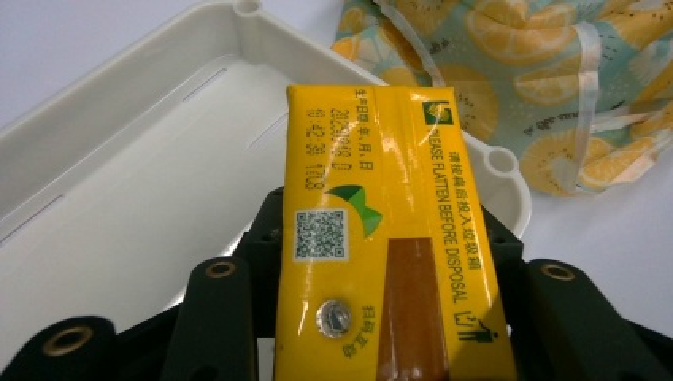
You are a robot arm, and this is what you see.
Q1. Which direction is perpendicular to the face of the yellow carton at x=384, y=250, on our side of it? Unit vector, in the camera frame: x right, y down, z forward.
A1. (0.06, -0.40, -0.91)

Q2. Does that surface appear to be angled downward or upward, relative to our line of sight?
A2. upward

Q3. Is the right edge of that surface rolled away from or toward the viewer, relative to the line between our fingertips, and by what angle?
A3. away from the viewer by 3 deg

